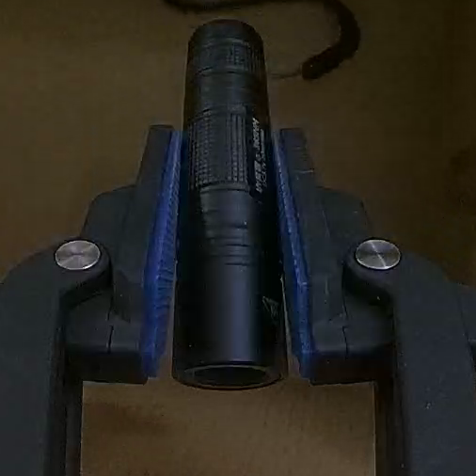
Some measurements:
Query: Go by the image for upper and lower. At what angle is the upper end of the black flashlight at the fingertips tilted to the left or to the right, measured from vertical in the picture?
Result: 1 degree left
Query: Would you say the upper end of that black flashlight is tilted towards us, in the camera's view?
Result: No
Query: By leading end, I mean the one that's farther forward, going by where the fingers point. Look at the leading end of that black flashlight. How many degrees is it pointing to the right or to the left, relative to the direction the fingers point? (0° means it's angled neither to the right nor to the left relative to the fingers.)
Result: 1 degree left
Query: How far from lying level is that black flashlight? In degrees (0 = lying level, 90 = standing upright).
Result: 16 degrees
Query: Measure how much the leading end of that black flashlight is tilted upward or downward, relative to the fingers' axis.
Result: 27 degrees up
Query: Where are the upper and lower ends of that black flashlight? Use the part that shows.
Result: (224, 19) and (230, 390)
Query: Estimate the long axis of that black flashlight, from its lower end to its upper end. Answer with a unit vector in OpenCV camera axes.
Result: x=-0.02, y=-0.91, z=0.42
